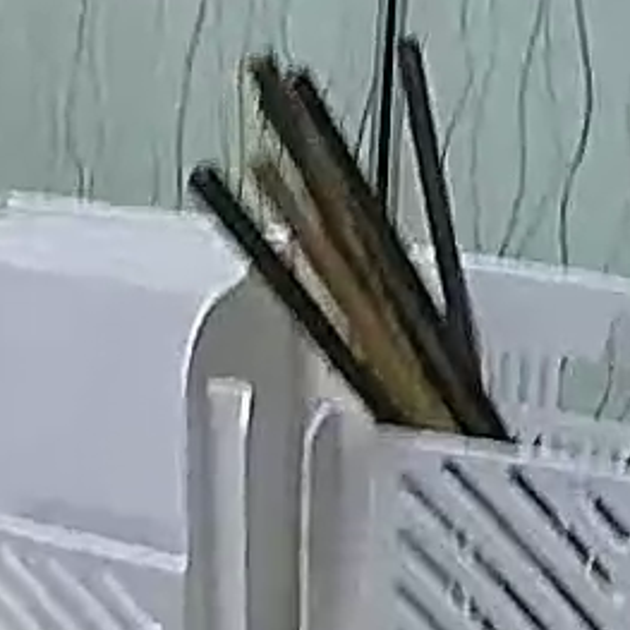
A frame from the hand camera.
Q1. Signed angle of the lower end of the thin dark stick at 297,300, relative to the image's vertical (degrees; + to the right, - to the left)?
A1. 38

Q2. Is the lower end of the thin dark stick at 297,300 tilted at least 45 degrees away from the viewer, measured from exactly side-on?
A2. Nope.

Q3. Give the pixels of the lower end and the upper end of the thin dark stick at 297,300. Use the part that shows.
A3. 401,432 and 195,167

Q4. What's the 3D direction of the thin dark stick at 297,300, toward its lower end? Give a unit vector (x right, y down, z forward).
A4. (0.54, 0.69, 0.48)

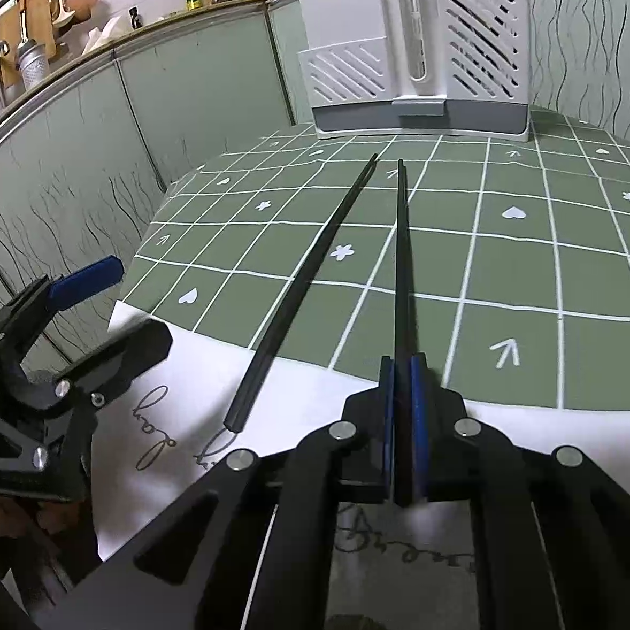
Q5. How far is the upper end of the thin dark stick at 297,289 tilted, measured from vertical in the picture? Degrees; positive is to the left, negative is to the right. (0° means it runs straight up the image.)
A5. -28

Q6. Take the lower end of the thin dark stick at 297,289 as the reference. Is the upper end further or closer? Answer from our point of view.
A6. Further.

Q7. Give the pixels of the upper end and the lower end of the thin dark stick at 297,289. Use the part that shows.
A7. 377,154 and 231,431

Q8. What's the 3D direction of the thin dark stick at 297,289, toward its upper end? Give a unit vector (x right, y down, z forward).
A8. (0.36, -0.78, 0.52)

